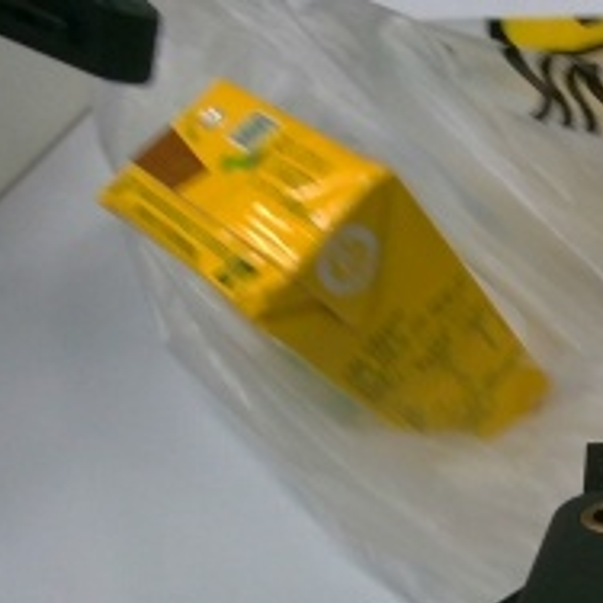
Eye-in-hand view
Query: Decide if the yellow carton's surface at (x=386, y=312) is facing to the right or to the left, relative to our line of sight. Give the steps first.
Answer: Normal (right, down, forward): (0.49, 0.40, -0.77)
Result: To the right.
